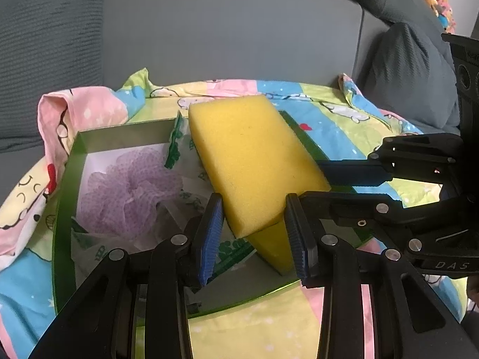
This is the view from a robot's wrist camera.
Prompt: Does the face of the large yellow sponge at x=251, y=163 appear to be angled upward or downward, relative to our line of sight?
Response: Up.

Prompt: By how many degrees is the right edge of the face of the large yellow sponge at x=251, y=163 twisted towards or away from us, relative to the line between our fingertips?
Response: 13 degrees away.

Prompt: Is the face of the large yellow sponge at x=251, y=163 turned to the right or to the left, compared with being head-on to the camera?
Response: Right.

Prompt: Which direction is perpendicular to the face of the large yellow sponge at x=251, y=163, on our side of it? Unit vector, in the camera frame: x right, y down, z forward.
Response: (0.18, -0.46, -0.87)

